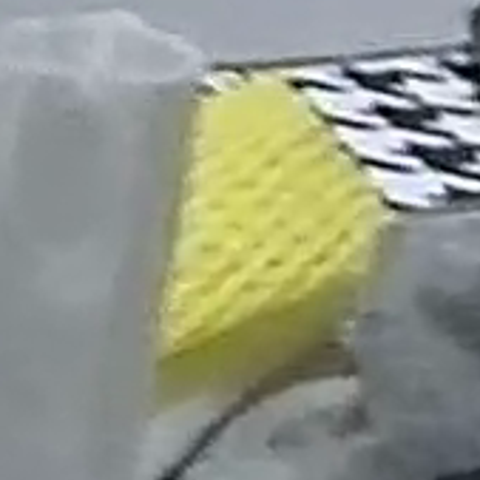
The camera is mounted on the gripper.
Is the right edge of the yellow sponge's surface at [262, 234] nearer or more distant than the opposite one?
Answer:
More distant.
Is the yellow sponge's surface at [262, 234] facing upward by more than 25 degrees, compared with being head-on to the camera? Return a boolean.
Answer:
True
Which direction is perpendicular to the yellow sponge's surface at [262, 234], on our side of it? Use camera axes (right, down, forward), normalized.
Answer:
(0.13, -0.66, -0.74)
